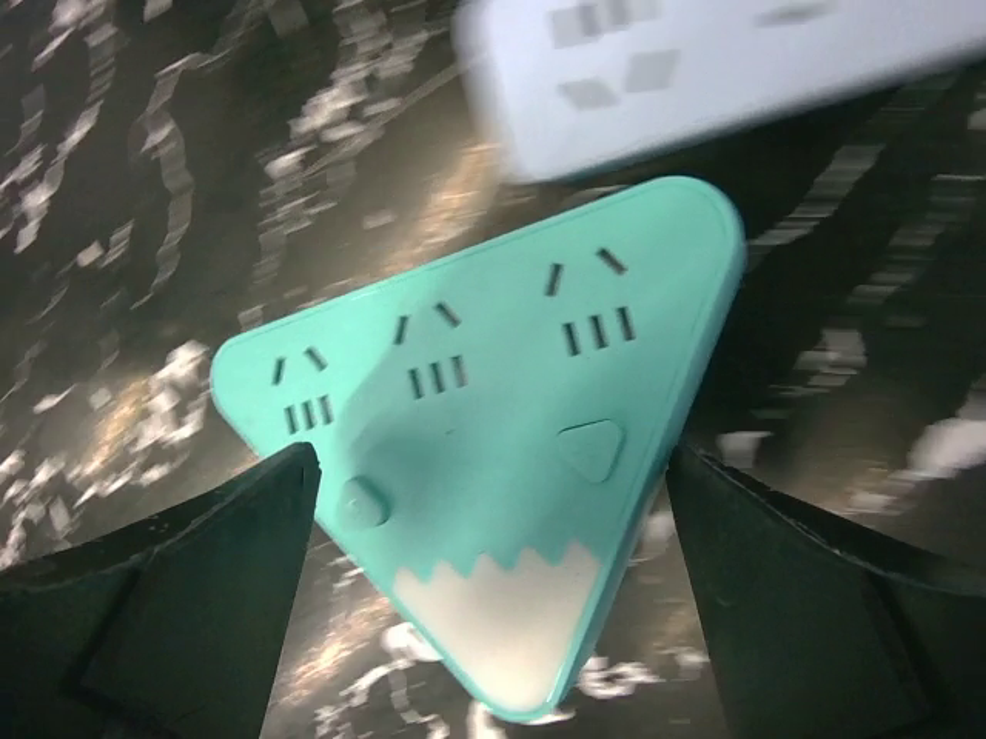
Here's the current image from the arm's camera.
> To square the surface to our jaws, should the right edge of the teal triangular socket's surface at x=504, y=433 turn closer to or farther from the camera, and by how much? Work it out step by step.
Normal (right, down, forward): [-0.39, 0.05, -0.92]
Line between the fingertips: [1.00, -0.01, -0.01]
Result: turn it 22 degrees farther from the camera
